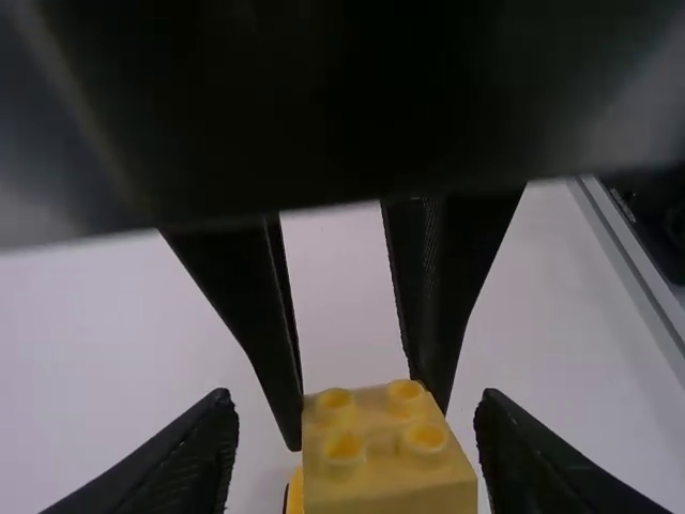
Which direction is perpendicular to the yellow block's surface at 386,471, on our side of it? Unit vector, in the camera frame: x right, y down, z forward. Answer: (-0.12, -0.90, -0.41)
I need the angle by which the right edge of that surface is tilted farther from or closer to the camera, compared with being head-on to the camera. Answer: closer by 4 deg
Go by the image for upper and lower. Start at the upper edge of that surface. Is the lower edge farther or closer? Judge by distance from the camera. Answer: closer
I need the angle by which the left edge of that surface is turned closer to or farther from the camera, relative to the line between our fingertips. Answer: farther by 6 deg
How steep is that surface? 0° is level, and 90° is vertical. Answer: 21 deg
